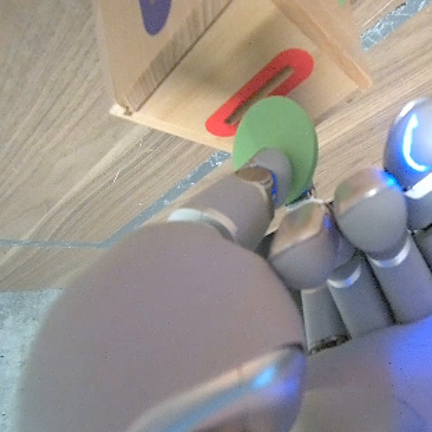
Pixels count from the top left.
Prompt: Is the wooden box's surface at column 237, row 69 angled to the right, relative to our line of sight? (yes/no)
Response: Yes

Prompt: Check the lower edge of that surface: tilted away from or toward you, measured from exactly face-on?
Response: Away from me

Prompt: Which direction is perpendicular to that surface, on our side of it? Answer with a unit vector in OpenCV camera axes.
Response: (0.17, 0.92, -0.35)

